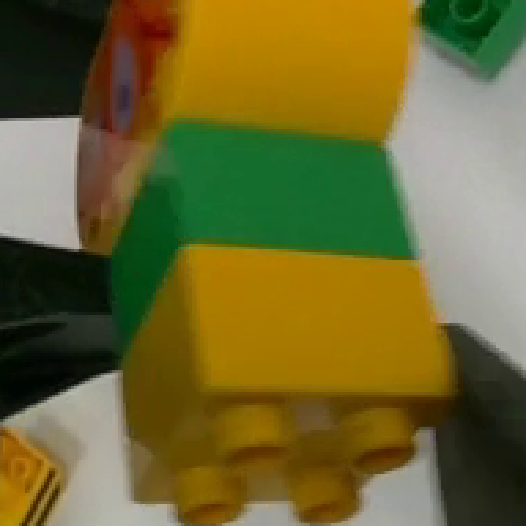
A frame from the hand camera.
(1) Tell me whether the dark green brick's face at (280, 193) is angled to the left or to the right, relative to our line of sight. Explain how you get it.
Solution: Normal (right, down, forward): x=0.30, y=-0.56, z=-0.77
Result: right
